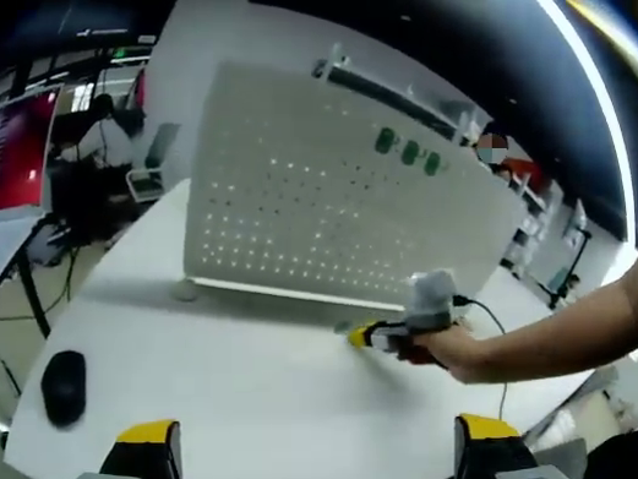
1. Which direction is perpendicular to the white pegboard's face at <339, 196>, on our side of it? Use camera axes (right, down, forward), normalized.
[0.22, 0.42, -0.88]
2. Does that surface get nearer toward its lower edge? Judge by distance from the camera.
no
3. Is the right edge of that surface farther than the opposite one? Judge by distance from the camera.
yes
